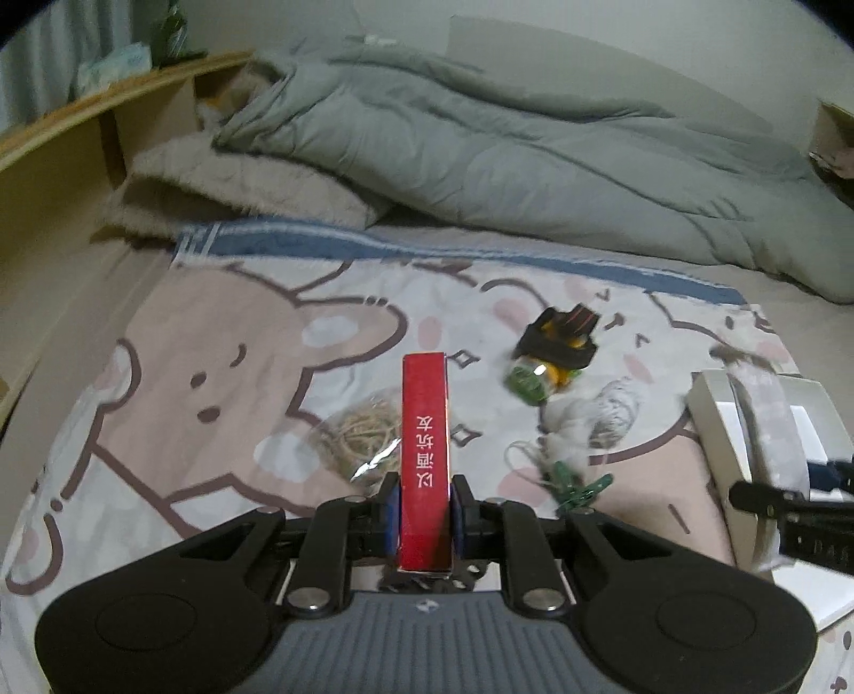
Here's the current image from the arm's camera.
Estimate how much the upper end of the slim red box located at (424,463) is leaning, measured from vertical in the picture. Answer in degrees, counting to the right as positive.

-1

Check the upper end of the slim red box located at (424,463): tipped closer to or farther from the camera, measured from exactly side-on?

farther

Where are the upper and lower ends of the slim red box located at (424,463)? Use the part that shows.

(422,352) and (425,574)

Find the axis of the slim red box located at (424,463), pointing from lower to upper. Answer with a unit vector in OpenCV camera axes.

[-0.01, -0.85, 0.52]

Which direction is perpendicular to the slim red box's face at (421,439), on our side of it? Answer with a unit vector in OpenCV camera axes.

[-0.05, -0.54, -0.84]

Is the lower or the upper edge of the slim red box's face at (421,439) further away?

upper

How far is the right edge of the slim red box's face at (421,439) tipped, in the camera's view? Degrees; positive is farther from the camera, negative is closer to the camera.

-4

